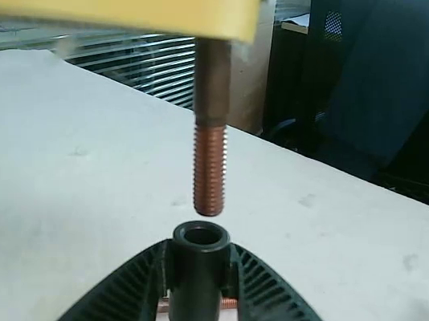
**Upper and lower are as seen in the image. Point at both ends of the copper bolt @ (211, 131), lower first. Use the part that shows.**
(207, 216) and (214, 39)

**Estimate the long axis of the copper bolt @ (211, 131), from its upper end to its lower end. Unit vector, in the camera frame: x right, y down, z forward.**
[-0.04, 0.83, 0.55]

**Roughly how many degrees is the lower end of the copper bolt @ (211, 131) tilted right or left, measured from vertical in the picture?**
2° left

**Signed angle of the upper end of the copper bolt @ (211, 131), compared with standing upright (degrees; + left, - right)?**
5

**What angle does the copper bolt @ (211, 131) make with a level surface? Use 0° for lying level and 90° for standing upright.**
82°

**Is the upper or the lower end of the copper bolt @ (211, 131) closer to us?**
upper

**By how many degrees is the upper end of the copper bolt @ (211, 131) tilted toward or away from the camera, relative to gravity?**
5° toward

